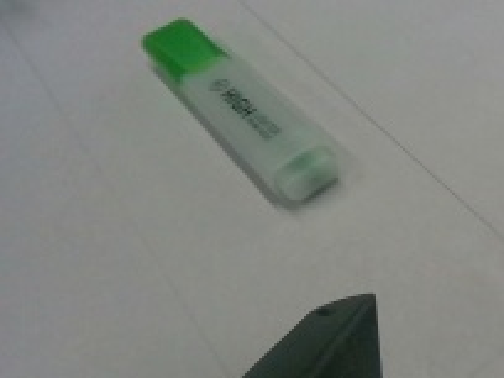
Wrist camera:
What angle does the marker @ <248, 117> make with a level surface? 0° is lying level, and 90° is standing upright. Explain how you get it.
Ends: lower <322, 192>; upper <158, 26>
Axis, upper to lower (right, down, forward): [0.42, 0.52, -0.75]
Up: [-0.41, -0.63, -0.66]
Result: 0 deg.
